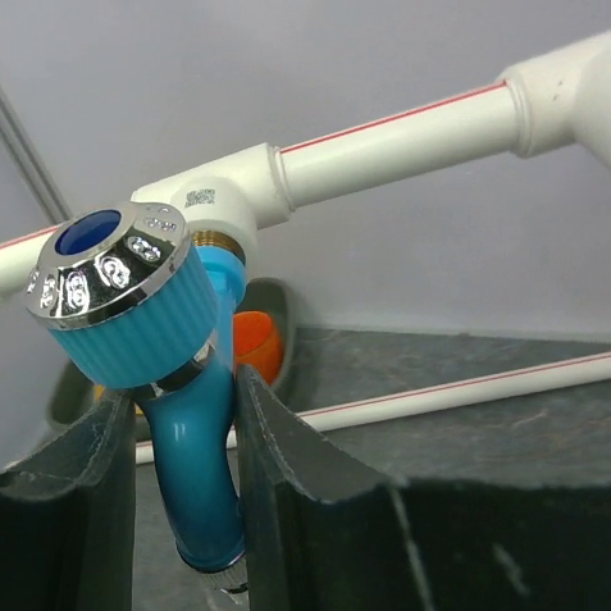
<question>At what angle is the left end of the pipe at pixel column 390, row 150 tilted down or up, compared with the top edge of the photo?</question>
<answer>17° down</answer>
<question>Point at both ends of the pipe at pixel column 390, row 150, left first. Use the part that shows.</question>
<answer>column 284, row 182 and column 516, row 112</answer>
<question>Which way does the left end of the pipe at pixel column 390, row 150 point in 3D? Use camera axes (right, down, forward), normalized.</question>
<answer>(-0.97, 0.23, 0.08)</answer>
